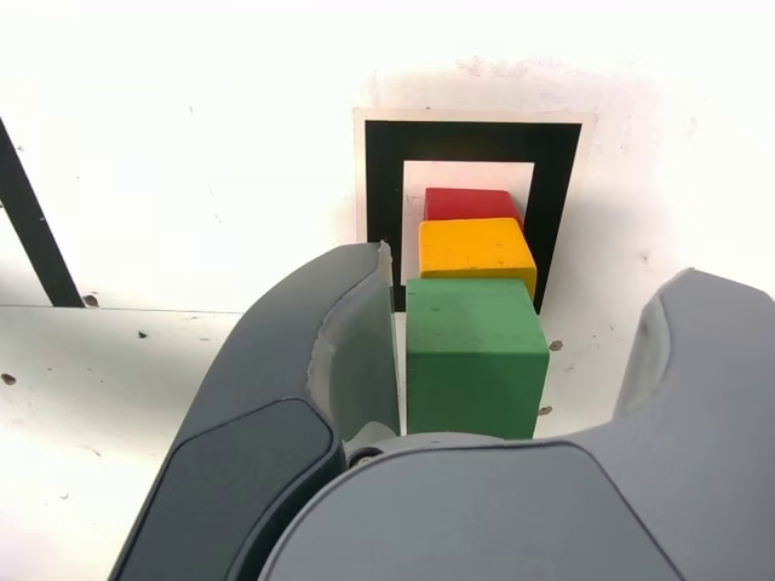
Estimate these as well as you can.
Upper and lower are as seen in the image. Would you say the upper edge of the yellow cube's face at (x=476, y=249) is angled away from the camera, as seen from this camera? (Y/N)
Y
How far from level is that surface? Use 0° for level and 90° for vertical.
89 deg
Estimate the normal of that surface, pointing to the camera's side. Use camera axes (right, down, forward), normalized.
[-0.06, -0.83, -0.56]
